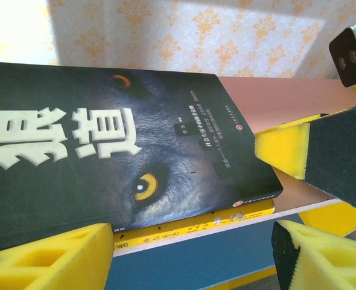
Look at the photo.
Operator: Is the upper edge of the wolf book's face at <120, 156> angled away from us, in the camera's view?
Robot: Yes
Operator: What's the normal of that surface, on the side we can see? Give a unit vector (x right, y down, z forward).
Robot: [0.22, -0.62, -0.75]
